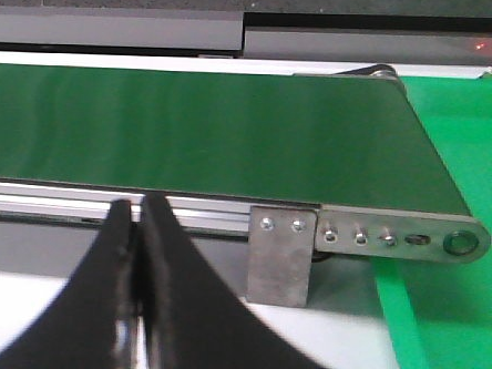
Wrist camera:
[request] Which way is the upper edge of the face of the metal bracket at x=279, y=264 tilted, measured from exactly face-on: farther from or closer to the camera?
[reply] closer
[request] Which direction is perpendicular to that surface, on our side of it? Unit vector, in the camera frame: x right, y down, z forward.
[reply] (-0.01, 0.61, -0.79)
